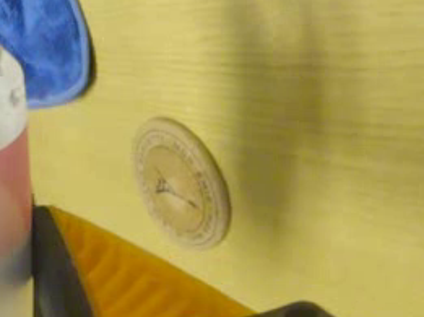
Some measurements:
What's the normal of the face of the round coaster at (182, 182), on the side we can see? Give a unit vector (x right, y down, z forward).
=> (-0.73, 0.42, -0.54)
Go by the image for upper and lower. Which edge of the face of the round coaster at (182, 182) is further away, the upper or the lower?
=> the lower edge
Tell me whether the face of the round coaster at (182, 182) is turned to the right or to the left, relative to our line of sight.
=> to the left
